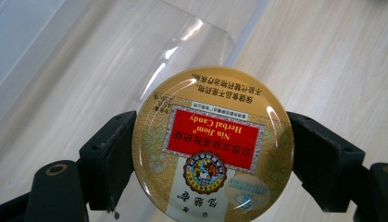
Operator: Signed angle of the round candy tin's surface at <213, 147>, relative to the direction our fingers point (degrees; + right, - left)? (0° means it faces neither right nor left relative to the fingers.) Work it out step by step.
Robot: Normal (right, down, forward): [-0.01, -0.07, -1.00]
Fingers: [-0.01, -0.30, 0.95]
Result: -1
